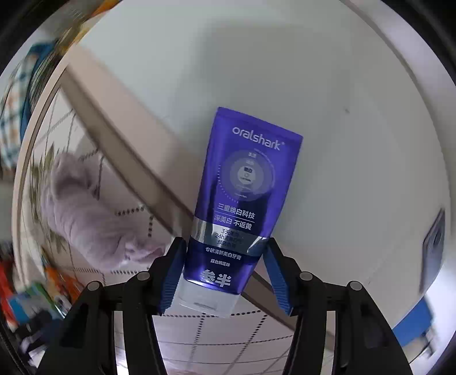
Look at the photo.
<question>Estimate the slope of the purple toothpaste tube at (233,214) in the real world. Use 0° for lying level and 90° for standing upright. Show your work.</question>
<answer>Ends: upper (256,114); lower (206,313)
Axis, lower to upper (right, down, forward): x=0.22, y=-0.95, z=-0.21
Up: x=-0.06, y=0.15, z=-0.99
Result: 3 degrees</answer>
